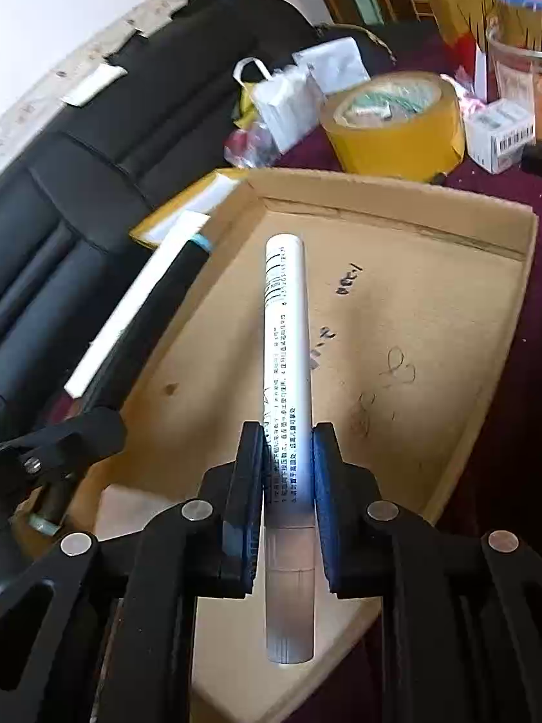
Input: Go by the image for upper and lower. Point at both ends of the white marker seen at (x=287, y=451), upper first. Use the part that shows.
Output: (x=283, y=234) and (x=291, y=663)
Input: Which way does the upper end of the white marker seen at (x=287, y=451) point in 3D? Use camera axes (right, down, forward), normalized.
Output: (0.00, -0.93, 0.37)
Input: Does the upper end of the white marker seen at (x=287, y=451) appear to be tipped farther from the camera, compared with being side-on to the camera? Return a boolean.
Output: True
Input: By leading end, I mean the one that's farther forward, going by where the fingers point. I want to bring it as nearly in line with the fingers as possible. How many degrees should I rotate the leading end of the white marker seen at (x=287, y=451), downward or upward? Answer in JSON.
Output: {"turn": "down", "degrees": 49}
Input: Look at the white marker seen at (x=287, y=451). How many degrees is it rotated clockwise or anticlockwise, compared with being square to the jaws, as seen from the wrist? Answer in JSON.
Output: {"direction": "anticlockwise", "degrees": 1}
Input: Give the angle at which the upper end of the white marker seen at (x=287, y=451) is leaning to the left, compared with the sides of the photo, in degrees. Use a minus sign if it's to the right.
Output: 1
